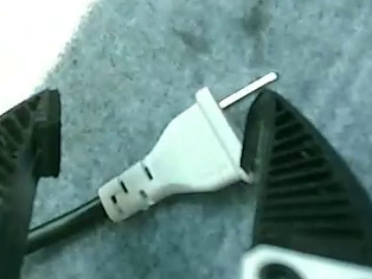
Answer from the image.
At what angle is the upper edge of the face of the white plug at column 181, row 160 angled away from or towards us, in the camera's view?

away by 2 degrees

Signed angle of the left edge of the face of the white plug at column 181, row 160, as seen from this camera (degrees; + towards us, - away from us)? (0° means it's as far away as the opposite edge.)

-7

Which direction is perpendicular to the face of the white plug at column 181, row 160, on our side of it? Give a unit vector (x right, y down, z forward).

x=-0.11, y=-0.07, z=-0.99

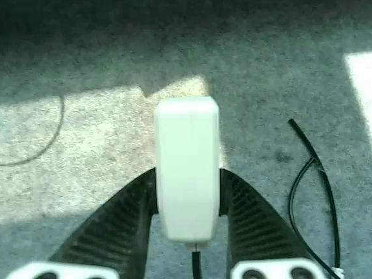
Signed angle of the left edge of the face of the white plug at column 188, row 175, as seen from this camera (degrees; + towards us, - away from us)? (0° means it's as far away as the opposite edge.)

-3

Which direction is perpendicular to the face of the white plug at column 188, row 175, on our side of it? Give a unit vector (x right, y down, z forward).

x=-0.07, y=0.14, z=-0.99

